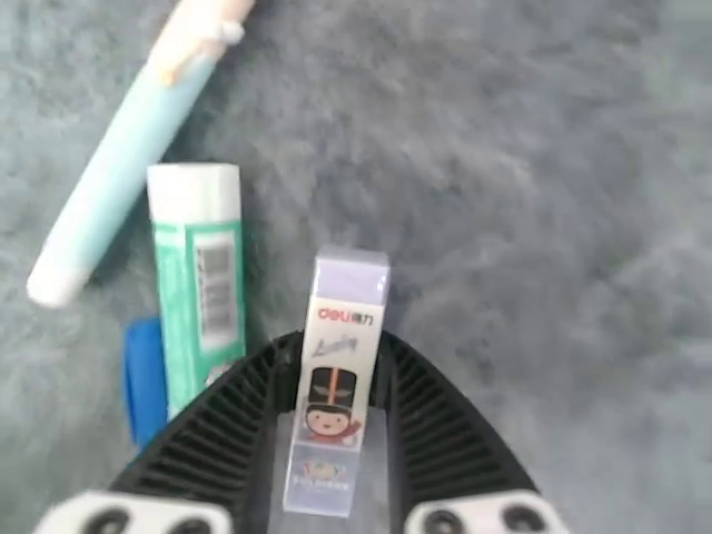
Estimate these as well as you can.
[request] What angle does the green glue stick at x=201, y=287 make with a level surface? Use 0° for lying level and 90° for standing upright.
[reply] 1 degree.
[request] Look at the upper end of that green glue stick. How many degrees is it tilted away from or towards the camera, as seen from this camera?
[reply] Towards by 18 degrees.
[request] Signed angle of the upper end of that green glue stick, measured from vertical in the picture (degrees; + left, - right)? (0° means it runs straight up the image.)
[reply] 0
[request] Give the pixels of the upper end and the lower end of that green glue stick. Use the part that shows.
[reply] x=201, y=163 and x=201, y=414
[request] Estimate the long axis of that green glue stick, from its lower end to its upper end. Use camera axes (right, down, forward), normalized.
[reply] [0.07, -0.97, -0.24]
